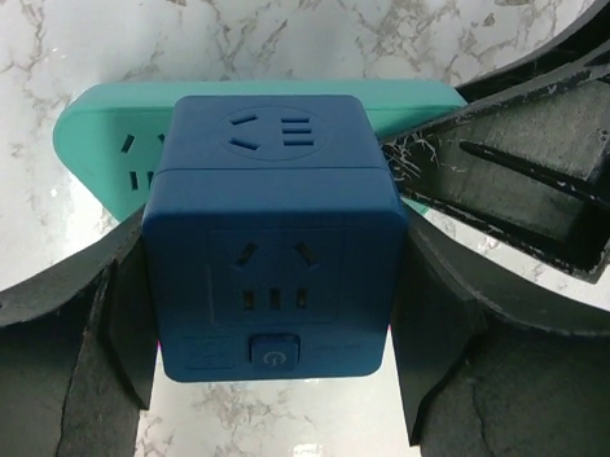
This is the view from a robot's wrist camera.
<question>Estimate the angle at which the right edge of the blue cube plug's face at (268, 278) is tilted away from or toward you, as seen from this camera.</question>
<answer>Away by 3°</answer>
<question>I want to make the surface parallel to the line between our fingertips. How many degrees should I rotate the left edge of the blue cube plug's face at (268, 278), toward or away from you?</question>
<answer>Turn it away from me by 3°</answer>
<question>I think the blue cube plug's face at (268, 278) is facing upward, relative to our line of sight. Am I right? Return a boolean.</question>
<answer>False</answer>
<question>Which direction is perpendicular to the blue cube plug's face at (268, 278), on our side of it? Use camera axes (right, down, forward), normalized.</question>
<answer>x=0.09, y=0.58, z=-0.81</answer>
